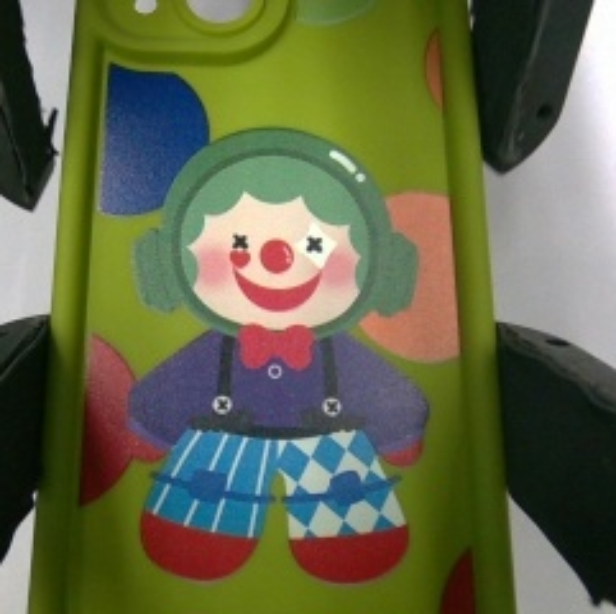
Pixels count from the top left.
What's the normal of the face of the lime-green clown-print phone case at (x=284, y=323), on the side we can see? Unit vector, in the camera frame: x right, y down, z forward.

x=0.14, y=-0.16, z=-0.98

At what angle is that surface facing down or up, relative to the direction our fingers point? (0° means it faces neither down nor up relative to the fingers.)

27 deg up.

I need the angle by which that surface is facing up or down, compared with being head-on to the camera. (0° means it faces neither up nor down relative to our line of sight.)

7 deg up.

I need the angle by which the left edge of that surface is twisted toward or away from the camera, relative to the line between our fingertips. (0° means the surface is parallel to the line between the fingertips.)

2 deg away.

